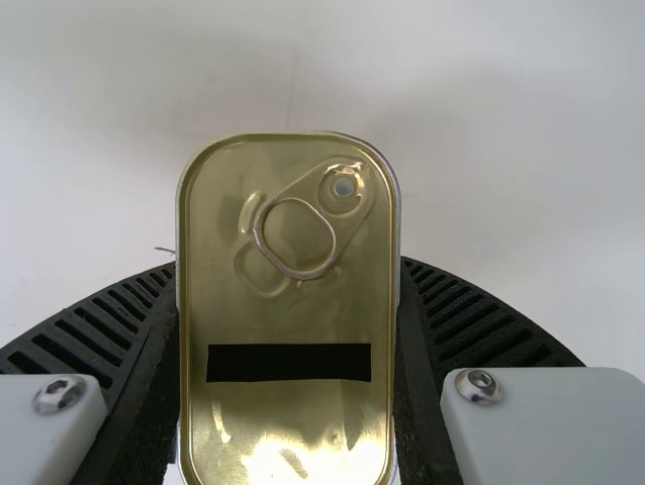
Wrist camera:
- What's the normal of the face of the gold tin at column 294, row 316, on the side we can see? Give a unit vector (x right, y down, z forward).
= x=0.02, y=0.00, z=-1.00
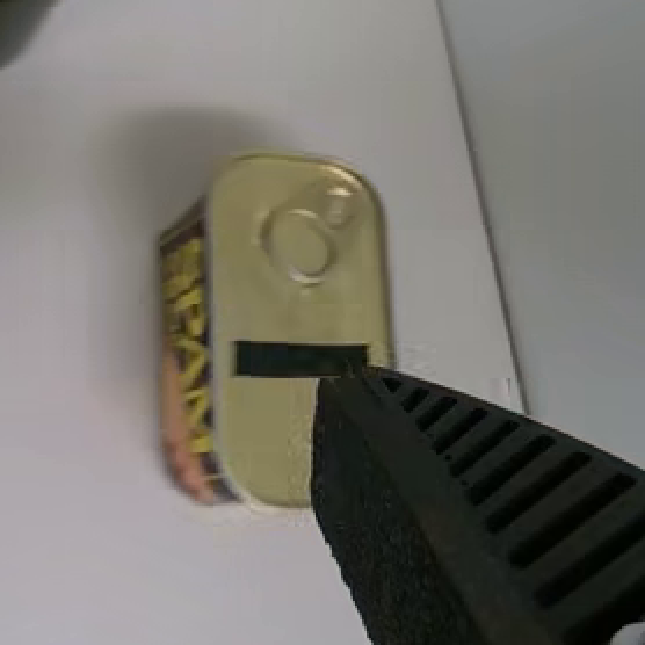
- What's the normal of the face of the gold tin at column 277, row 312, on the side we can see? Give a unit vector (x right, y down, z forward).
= x=0.46, y=-0.19, z=-0.87
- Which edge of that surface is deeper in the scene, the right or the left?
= The right edge
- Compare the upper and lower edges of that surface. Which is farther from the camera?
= The upper edge
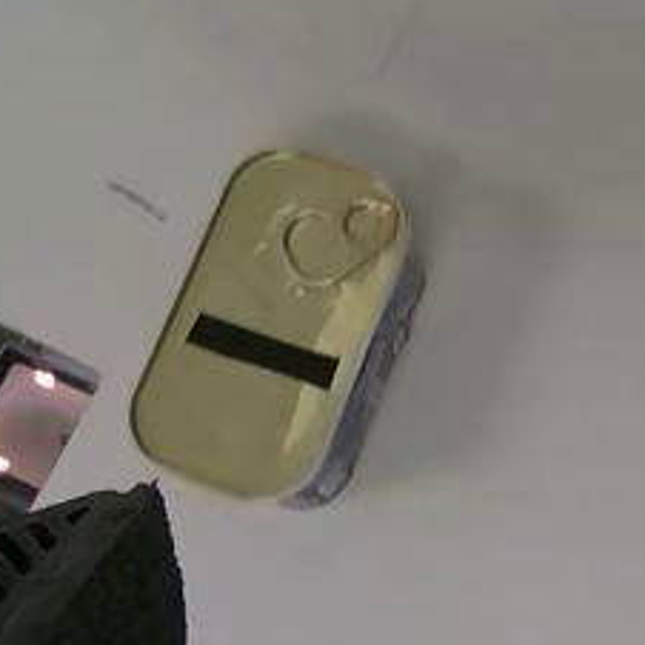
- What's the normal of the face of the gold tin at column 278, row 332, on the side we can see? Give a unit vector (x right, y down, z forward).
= x=-0.20, y=-0.32, z=-0.93
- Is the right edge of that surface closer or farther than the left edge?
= Closer
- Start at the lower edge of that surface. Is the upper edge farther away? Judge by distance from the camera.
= Yep
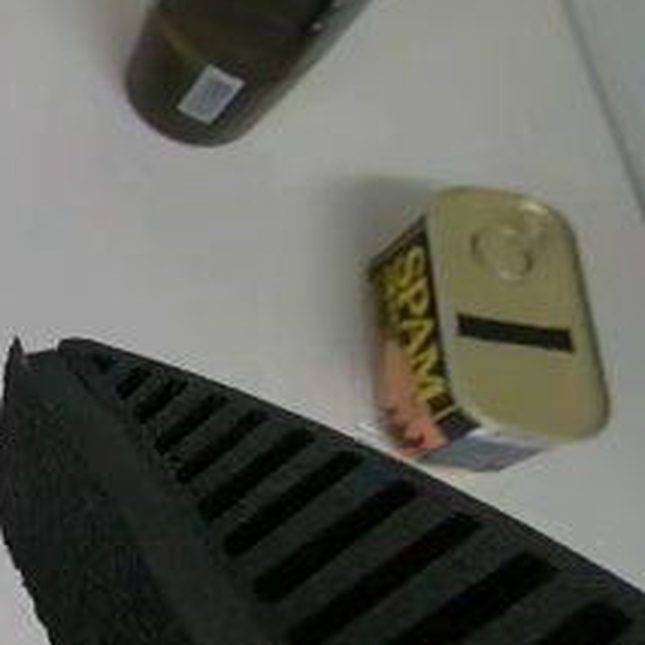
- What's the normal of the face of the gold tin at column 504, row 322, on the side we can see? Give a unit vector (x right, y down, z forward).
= x=0.42, y=-0.41, z=-0.81
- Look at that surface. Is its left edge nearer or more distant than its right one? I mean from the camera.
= Nearer
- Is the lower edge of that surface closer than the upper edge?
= Yep
